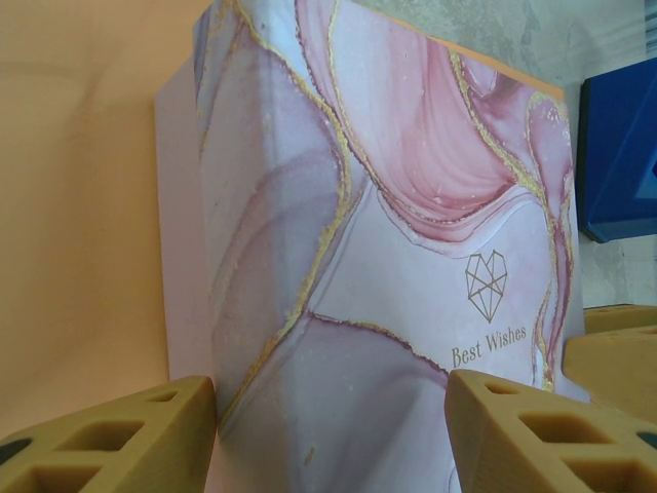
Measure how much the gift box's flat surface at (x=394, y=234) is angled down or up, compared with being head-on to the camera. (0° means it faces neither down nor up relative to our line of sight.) up by 5 degrees
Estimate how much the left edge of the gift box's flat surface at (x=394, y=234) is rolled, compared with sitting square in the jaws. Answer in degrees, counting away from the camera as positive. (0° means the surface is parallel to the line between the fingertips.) -40
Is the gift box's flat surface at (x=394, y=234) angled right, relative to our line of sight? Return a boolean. true
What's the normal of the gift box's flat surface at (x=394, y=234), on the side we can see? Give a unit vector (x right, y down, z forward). (0.65, -0.04, -0.76)
